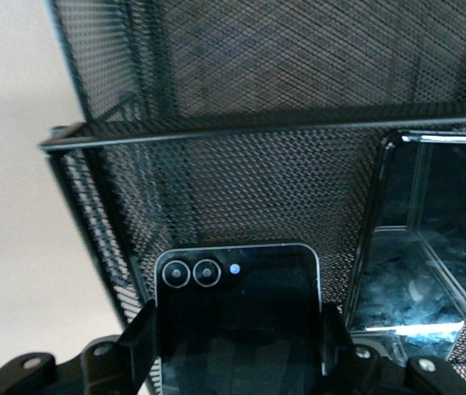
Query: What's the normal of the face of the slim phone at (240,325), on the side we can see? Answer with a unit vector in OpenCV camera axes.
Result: [-0.08, -0.07, -0.99]
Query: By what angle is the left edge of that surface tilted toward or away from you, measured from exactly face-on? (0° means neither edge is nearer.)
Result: 3° away from me.
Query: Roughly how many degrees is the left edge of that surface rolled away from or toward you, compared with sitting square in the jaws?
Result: 1° toward me.
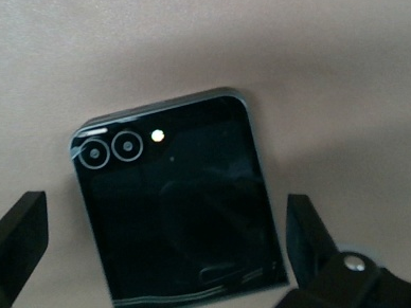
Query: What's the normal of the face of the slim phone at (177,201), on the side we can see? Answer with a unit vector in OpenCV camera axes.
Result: [0.04, 0.31, -0.95]
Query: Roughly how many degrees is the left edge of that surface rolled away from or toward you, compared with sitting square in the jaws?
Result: 1° toward me.
